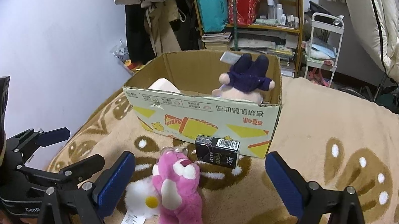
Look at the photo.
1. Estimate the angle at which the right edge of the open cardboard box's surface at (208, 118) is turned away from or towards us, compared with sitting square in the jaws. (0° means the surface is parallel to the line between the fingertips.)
towards us by 21°
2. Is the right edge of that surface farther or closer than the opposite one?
closer
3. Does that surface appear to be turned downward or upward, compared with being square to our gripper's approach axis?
downward
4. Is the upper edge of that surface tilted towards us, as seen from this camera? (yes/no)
yes
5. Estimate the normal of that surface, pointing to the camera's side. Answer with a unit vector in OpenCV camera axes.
[-0.36, 0.69, -0.63]
